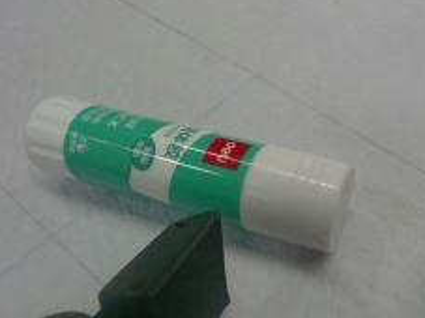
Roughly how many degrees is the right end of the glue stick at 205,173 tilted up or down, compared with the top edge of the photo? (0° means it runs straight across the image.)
15° down.
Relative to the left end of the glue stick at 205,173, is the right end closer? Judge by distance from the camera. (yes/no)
Yes.
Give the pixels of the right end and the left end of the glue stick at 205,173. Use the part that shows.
347,212 and 27,125
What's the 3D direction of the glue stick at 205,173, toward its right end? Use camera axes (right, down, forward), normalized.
x=0.88, y=0.23, z=-0.41
